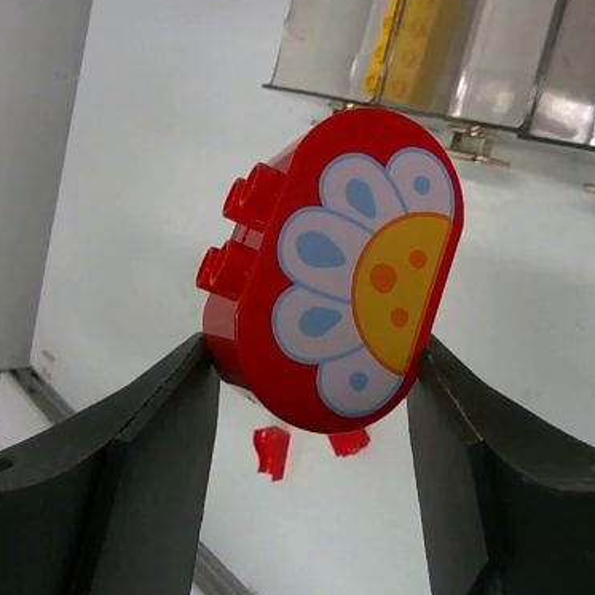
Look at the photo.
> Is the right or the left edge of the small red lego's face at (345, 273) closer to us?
left
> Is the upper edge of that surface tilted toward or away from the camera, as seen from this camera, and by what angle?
toward by 3 degrees
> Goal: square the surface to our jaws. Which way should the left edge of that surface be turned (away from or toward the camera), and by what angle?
turn it away from the camera by 24 degrees
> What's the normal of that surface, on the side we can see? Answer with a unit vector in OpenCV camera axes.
(0.34, 0.08, -0.94)
